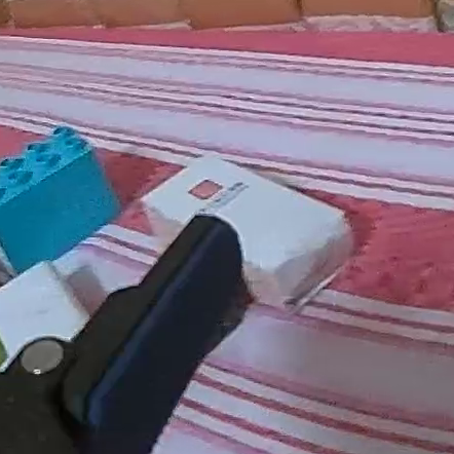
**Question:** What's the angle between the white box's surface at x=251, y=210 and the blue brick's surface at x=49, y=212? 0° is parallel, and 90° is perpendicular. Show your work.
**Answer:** Normal (right, down, forward): [-0.23, -0.73, -0.64]
Other normal: [0.56, 0.37, -0.74]
Result: 86°

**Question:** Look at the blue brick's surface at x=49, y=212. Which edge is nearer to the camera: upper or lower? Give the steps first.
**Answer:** Normal (right, down, forward): [0.56, 0.37, -0.74]
Result: upper

